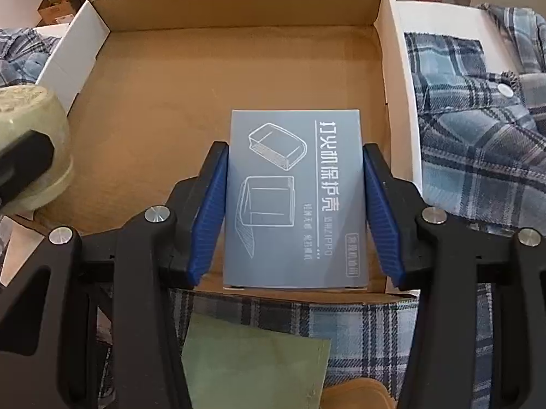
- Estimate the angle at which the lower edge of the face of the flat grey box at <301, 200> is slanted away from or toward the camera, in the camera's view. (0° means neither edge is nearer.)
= 10 degrees toward
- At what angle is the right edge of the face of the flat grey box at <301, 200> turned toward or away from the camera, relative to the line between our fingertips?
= 4 degrees toward
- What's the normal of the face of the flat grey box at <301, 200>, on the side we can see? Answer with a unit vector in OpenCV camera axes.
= (-0.12, -0.16, -0.98)
